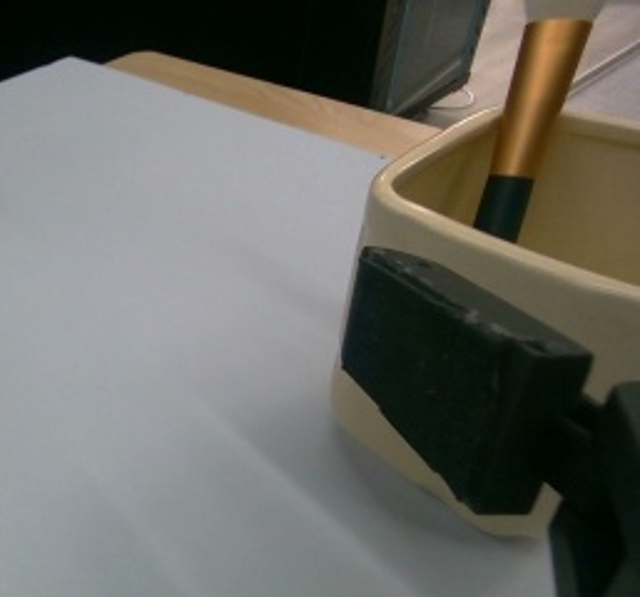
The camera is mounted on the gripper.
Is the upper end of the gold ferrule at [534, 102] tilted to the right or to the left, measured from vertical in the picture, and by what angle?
20 deg right.
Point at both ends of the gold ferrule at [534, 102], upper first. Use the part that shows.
[565, 20] and [507, 175]
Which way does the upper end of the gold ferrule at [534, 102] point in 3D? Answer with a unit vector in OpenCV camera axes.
(0.27, -0.95, -0.15)
